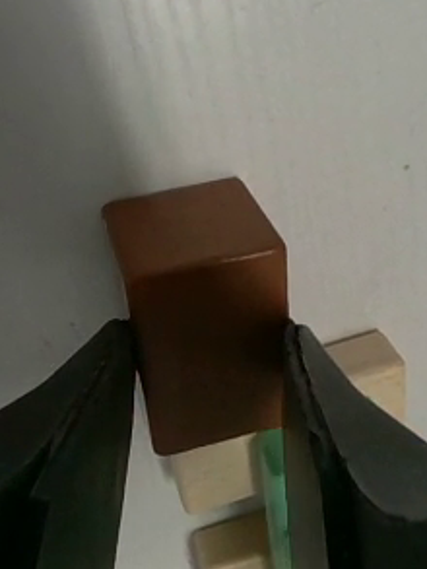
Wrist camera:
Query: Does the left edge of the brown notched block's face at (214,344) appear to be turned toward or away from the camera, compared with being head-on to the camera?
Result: Toward the camera.
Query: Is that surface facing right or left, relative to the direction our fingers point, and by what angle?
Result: Right by 17°.
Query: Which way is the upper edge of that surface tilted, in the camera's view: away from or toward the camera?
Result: Toward the camera.
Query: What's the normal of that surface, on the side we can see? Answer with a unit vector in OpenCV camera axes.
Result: x=0.24, y=0.55, z=-0.80
